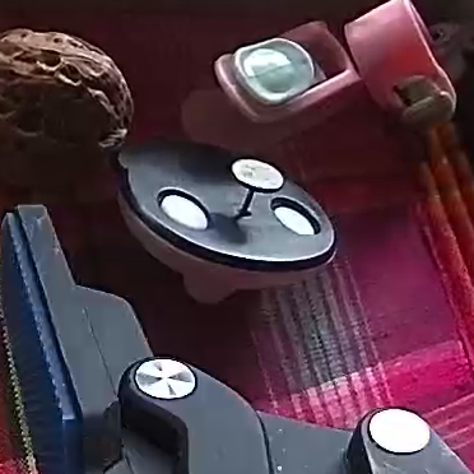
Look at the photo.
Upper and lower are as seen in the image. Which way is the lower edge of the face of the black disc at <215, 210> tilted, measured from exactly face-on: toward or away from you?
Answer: toward
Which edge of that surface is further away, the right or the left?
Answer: right
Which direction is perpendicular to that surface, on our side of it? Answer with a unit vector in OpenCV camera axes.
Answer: x=0.42, y=-0.76, z=-0.50
